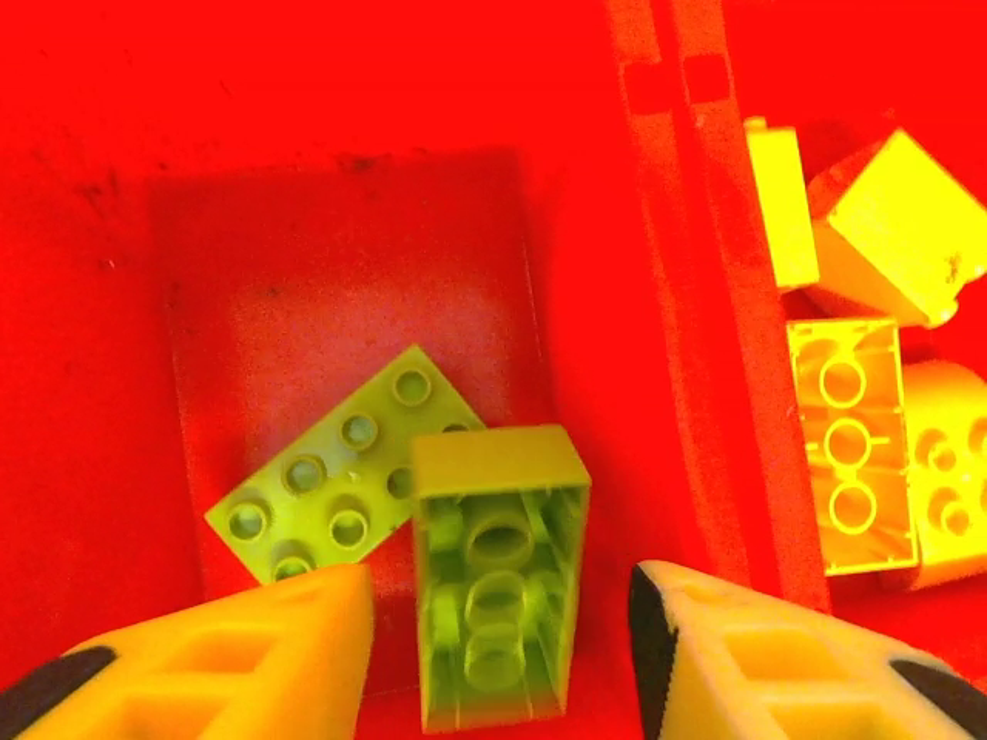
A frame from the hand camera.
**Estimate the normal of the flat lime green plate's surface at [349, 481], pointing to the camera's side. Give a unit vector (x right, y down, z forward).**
(0.14, -0.08, -0.99)

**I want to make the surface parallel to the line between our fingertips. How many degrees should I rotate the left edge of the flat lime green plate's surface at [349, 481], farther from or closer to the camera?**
turn it farther from the camera by 9°

